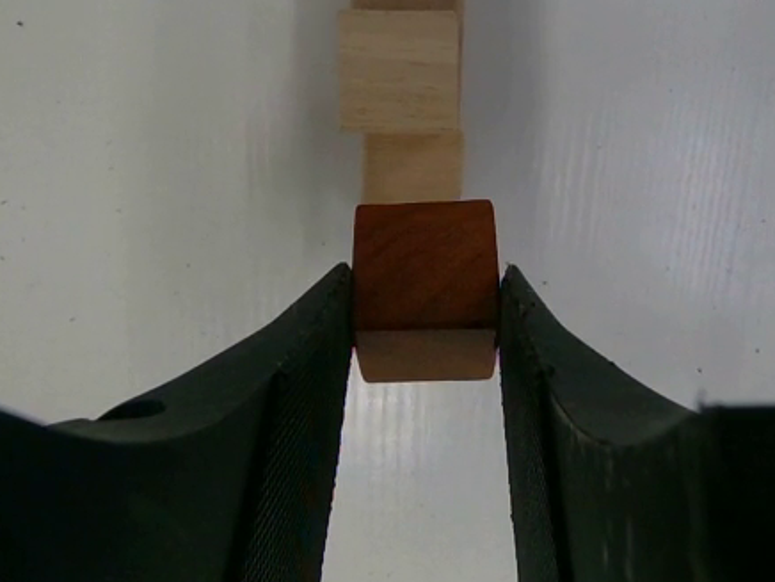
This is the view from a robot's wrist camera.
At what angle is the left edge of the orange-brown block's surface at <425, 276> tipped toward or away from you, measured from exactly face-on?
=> 1 degree away from me.
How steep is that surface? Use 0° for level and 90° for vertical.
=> 32 degrees.
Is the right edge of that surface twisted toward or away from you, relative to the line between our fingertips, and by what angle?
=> 1 degree away from me.
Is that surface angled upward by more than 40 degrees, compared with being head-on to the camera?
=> No.
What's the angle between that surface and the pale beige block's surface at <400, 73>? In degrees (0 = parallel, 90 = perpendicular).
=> 32 degrees.
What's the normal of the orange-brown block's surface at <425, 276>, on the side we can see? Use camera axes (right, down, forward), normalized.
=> (-0.07, -0.28, -0.96)
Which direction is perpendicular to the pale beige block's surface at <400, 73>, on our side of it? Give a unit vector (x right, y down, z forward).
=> (-0.02, 0.28, -0.96)
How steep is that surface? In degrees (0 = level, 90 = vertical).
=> 0 degrees.
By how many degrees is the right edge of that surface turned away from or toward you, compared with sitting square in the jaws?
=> 4 degrees away from me.
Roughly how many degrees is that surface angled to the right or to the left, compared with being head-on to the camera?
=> 0 degrees.
